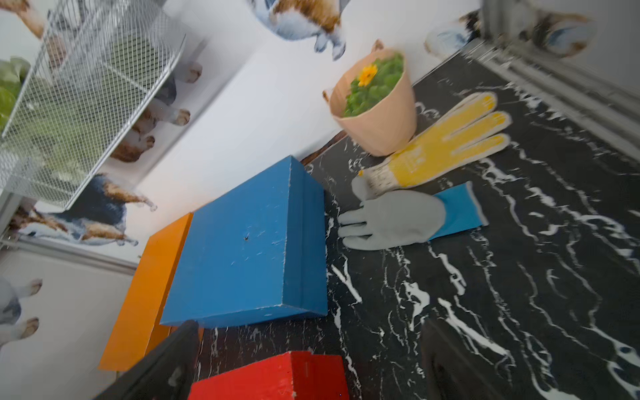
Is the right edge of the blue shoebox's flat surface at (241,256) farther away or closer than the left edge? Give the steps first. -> Normal (right, down, forward): (-0.57, -0.44, -0.69)
Result: closer
